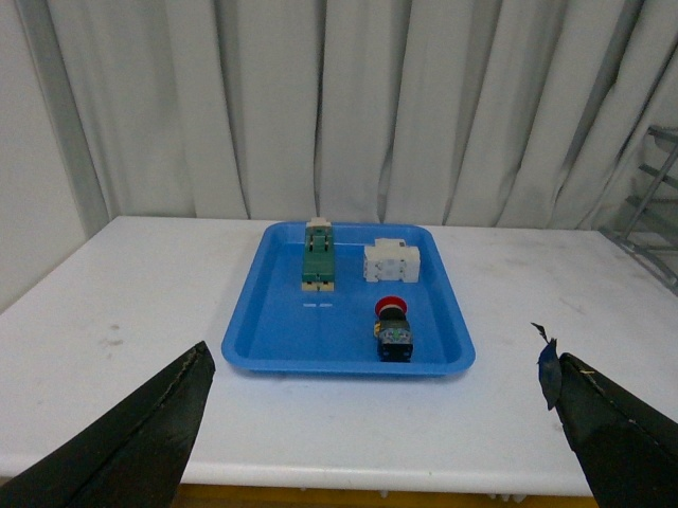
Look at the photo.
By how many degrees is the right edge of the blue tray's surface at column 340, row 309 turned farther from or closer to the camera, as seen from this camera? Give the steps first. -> Normal (right, down, forward): (0.01, -0.86, -0.51)
Result: Farther by 1°
